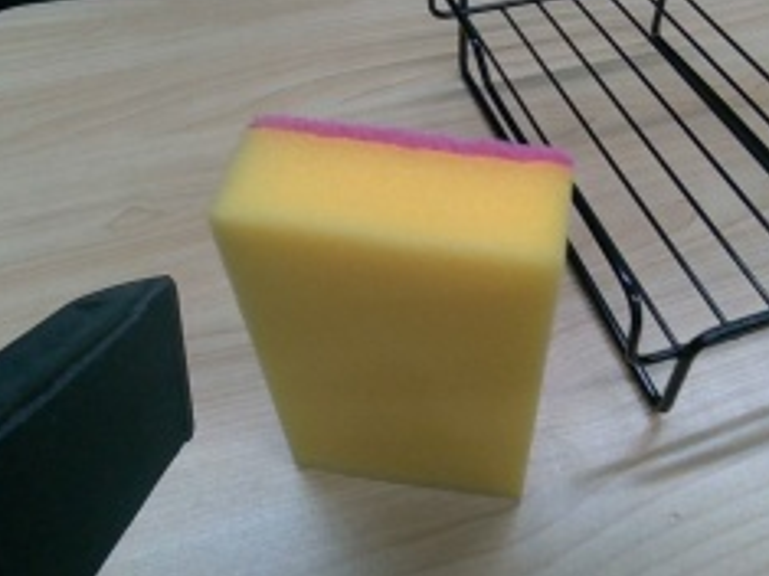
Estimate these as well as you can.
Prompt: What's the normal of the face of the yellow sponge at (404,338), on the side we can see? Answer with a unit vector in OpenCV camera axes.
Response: (-0.22, 0.77, -0.60)

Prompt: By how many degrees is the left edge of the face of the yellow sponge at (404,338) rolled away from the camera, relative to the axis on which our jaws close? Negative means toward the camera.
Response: 9

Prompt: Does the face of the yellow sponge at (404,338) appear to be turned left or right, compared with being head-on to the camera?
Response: Left.

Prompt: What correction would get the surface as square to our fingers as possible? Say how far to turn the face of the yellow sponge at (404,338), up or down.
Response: Turn it 31 degrees up.

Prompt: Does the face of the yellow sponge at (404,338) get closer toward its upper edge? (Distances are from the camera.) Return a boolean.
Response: True

